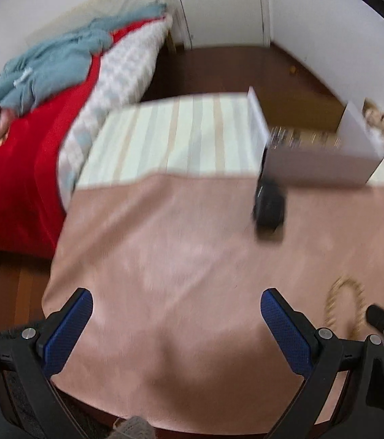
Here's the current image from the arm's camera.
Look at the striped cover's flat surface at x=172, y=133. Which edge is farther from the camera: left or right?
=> left
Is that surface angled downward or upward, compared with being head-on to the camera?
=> up
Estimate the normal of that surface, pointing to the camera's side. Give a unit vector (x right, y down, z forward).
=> (-0.13, -0.44, -0.89)
